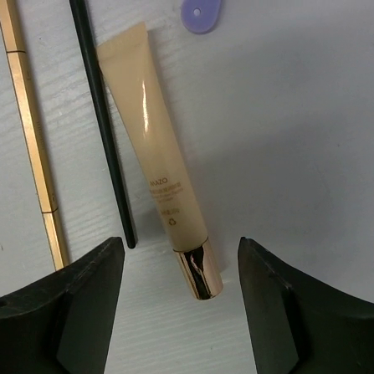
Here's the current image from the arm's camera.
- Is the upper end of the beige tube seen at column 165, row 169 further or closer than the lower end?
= closer
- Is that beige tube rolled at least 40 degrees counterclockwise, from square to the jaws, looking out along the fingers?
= no
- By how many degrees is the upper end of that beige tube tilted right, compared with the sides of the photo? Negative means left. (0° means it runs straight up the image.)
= -20
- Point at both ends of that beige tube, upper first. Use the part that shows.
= column 114, row 32 and column 212, row 297
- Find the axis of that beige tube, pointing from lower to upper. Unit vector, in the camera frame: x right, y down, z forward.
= (-0.33, -0.92, -0.19)
